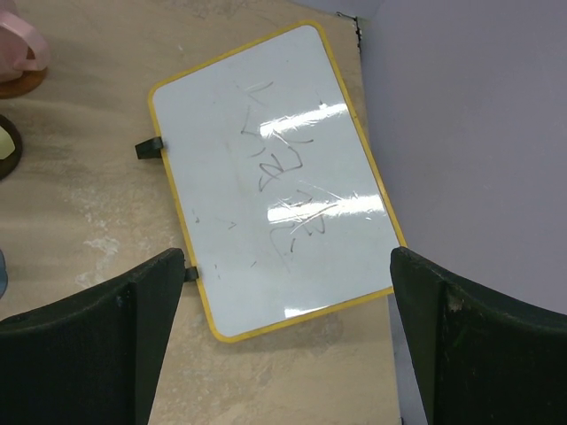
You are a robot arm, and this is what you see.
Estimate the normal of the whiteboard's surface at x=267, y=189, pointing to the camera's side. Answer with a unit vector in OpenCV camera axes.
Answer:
x=-0.20, y=-0.12, z=-0.97
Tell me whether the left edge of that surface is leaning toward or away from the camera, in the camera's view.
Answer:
Away.
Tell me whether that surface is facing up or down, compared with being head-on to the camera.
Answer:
Up.
